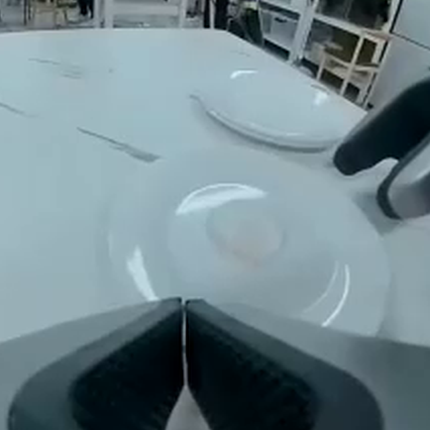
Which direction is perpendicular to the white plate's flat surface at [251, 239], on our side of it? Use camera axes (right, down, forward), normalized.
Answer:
(0.17, -0.67, -0.72)
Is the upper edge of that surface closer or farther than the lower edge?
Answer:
farther
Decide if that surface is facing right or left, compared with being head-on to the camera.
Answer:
right
